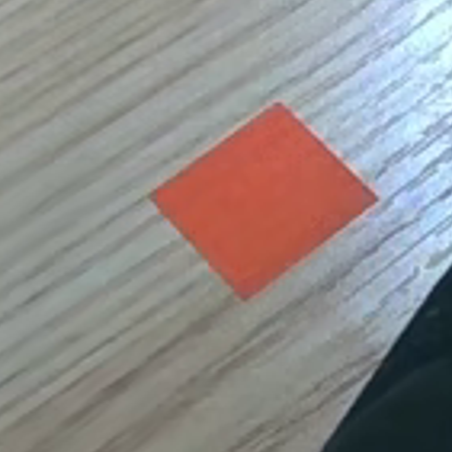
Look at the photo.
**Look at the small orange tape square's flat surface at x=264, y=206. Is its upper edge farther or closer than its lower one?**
farther

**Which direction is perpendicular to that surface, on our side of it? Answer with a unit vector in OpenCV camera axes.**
(-0.26, -0.43, -0.87)

